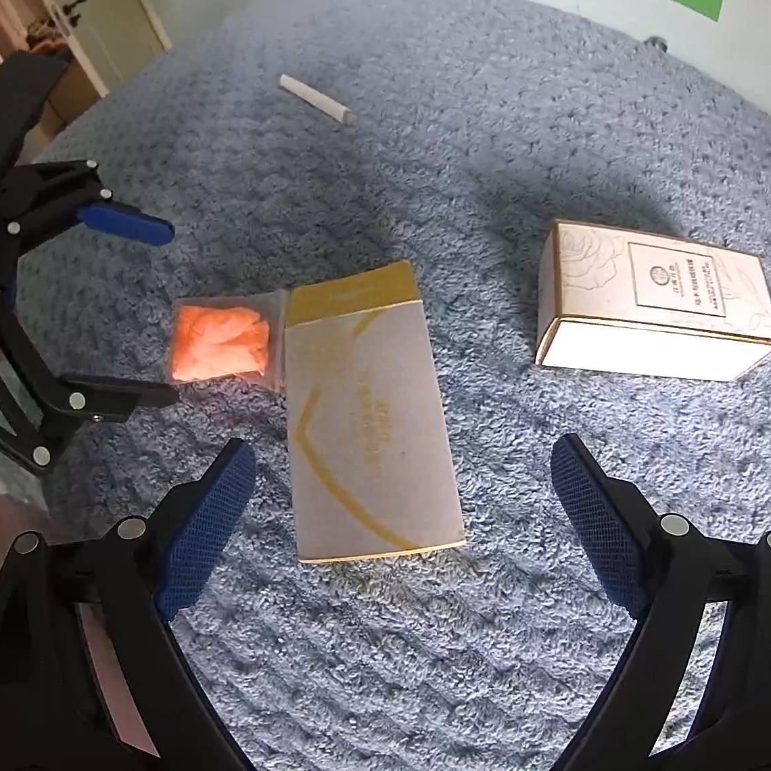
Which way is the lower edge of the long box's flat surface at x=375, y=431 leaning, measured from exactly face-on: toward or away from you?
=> Toward.
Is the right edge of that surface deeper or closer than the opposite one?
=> Closer.
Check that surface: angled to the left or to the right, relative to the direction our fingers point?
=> Left.
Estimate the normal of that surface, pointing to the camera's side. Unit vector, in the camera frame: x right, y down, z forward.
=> (-0.17, -0.33, -0.93)
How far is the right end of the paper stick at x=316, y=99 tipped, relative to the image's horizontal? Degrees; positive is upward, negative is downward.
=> -31
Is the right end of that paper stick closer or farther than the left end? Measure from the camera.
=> Closer.
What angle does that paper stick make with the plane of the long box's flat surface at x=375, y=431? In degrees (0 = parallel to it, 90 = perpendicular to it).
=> 1°.
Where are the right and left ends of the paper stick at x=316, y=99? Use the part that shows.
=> x=353, y=121 and x=279, y=77
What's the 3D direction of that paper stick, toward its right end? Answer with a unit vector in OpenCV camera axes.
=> (0.59, 0.72, -0.36)
